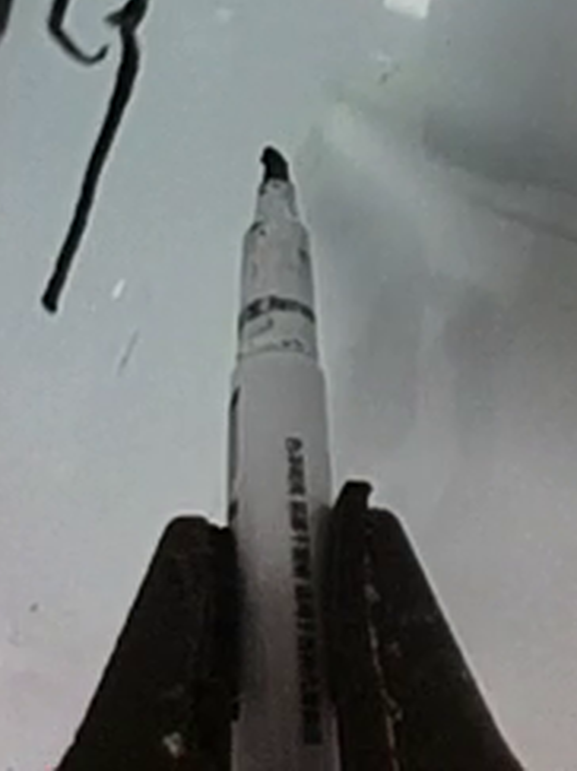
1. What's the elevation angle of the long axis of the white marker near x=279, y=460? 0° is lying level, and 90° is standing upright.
22 degrees.
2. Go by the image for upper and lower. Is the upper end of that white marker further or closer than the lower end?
Further.
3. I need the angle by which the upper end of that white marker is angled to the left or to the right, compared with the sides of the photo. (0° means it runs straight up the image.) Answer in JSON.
{"direction": "left", "degrees": 1}
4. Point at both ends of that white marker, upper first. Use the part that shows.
x=275, y=150 and x=283, y=770
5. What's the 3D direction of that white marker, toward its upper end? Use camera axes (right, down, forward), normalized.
(-0.02, -0.76, 0.65)
